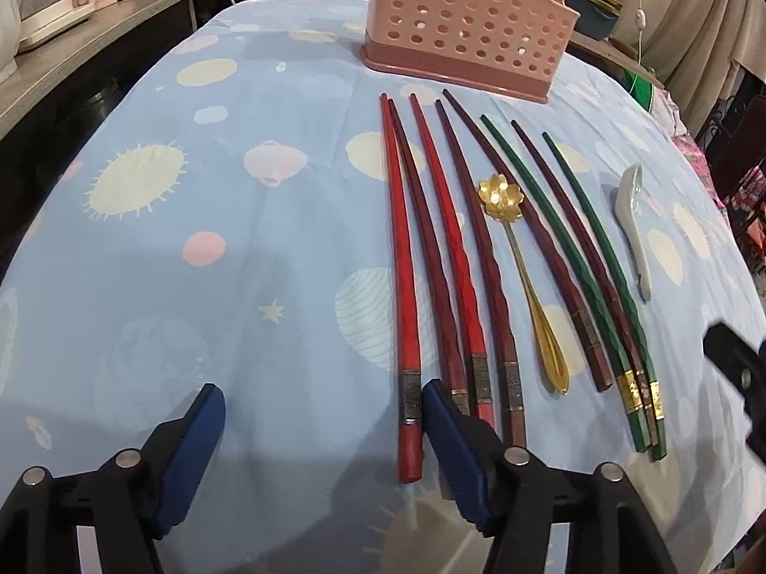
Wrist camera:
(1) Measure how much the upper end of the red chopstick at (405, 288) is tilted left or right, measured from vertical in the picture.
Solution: Left by 4 degrees
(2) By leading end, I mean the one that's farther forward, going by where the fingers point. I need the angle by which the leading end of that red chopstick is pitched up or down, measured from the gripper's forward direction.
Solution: Up by 44 degrees
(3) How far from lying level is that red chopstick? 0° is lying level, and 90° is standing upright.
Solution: 0 degrees
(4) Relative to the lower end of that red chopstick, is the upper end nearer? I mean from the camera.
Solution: No
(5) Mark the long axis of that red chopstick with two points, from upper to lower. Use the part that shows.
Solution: (382, 94) and (409, 483)
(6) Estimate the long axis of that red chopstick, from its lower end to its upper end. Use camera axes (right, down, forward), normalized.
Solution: [-0.03, -0.85, 0.52]
